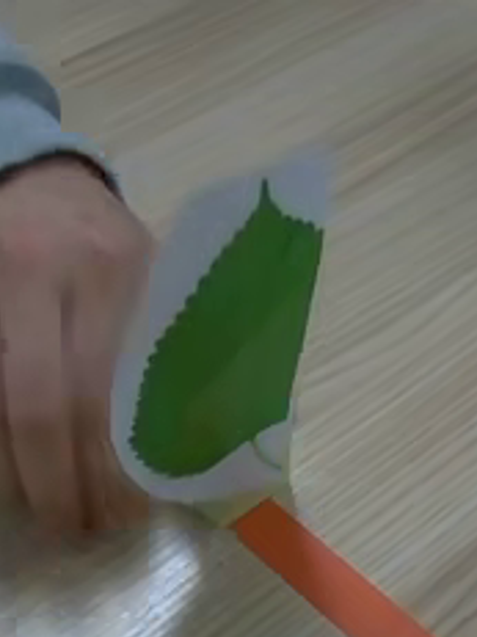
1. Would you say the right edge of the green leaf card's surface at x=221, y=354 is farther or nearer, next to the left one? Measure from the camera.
farther
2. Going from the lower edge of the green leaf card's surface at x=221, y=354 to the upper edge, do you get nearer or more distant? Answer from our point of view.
nearer
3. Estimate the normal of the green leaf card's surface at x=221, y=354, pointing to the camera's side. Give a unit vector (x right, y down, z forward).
x=0.57, y=0.56, z=-0.60
